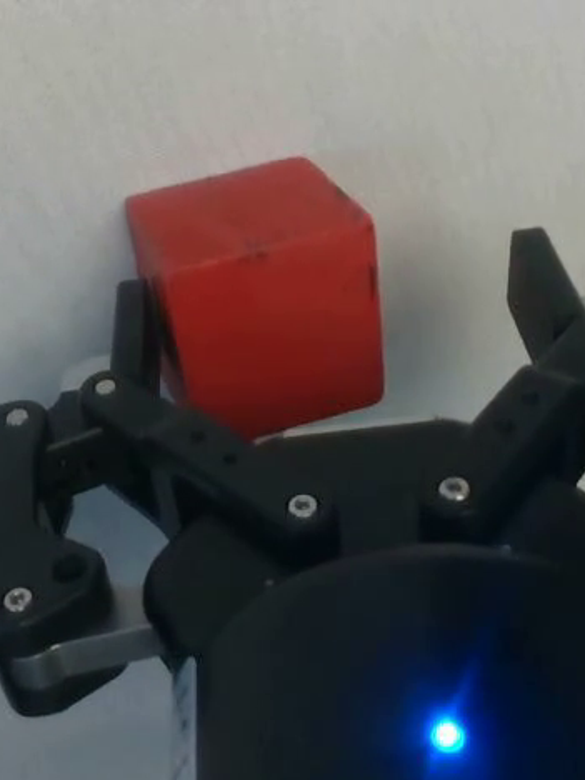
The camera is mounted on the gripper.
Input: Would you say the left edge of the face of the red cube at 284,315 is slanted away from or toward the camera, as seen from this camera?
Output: toward the camera
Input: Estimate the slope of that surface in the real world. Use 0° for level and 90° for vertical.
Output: 1°
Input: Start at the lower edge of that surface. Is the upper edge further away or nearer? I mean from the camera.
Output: nearer
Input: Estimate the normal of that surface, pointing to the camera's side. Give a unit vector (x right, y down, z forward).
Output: (0.32, 0.50, -0.81)
